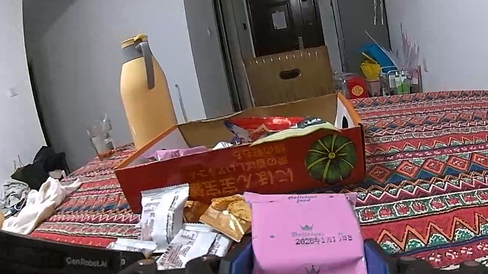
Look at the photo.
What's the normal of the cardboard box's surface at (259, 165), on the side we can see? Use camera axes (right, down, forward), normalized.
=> [-0.18, 0.36, -0.91]
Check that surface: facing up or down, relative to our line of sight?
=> down
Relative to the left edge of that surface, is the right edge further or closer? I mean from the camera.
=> closer
